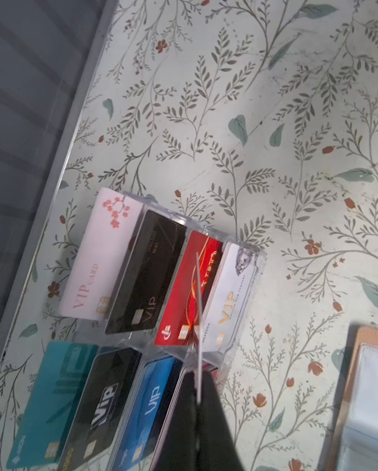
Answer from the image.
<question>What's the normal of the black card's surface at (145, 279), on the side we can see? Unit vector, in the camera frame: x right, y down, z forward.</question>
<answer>[0.75, 0.30, -0.59]</answer>
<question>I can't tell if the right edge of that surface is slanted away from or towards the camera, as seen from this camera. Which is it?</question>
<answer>Away from the camera.</answer>
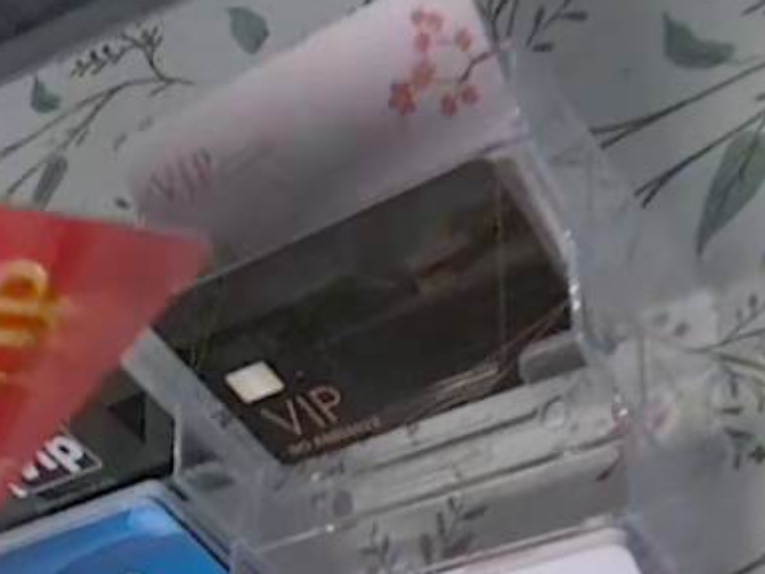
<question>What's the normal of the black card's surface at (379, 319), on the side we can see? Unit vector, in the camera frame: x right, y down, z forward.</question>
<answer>[-0.15, 0.66, -0.73]</answer>
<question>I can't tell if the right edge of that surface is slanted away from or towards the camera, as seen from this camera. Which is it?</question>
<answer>Towards the camera.</answer>
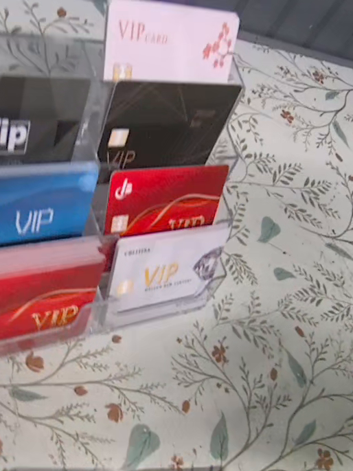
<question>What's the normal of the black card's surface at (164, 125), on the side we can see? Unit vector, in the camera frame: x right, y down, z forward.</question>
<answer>[0.53, 0.67, -0.52]</answer>
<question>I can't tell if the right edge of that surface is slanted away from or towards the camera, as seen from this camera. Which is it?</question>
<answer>Away from the camera.</answer>
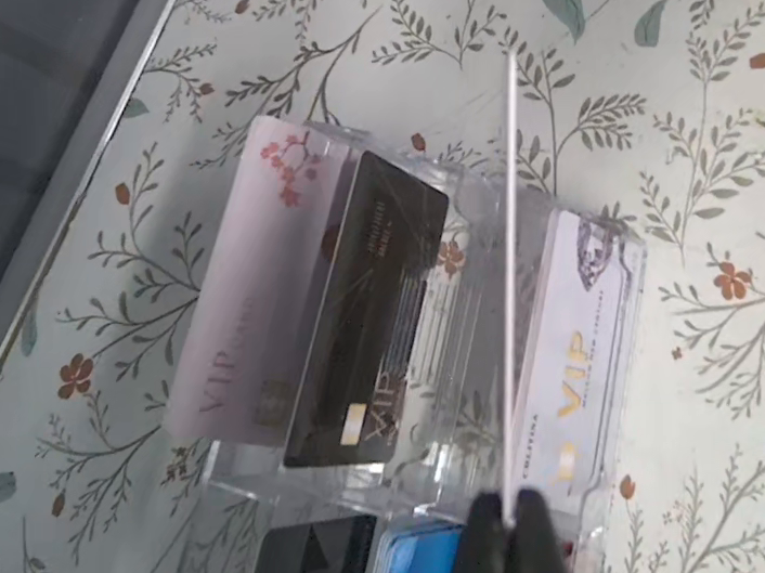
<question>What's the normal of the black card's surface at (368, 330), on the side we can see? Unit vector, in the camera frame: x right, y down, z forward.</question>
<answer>[0.78, 0.17, -0.60]</answer>
